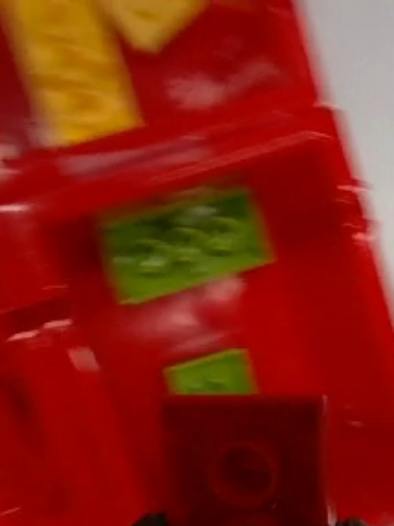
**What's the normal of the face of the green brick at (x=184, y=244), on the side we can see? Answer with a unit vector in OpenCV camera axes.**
x=0.23, y=-0.05, z=-0.97

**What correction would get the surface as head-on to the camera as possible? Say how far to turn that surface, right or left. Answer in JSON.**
{"turn": "left", "degrees": 12}

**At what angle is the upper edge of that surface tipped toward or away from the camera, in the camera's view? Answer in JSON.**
{"direction": "away", "degrees": 5}

